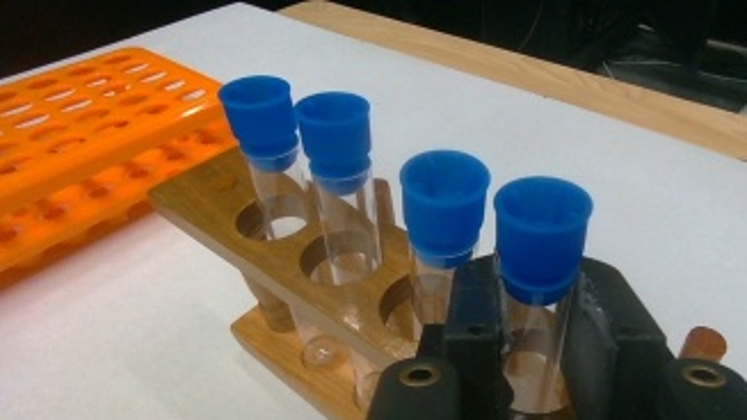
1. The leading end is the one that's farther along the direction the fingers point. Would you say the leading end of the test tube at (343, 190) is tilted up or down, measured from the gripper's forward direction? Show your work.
Ends: lower (358, 282); upper (328, 92)
Axis, upper to lower (right, down, forward): x=0.08, y=0.79, z=0.60
Fingers: x=0.20, y=-0.19, z=0.96
Result: Down.
